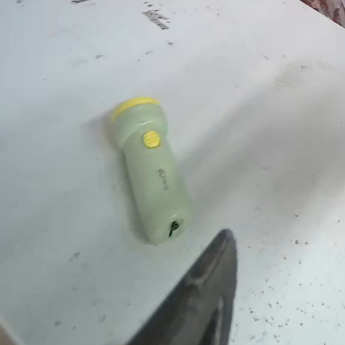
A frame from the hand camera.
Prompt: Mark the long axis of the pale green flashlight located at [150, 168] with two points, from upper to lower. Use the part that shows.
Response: [129, 99] and [173, 238]

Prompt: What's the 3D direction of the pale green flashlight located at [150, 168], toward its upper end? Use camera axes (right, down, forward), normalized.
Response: x=-0.34, y=-0.81, z=0.48

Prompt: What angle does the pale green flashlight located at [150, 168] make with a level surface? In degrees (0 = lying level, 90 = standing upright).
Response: 4 deg

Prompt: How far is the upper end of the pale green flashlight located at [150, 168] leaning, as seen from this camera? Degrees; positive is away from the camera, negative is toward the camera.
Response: 31

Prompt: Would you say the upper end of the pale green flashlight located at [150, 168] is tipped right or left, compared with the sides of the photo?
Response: left

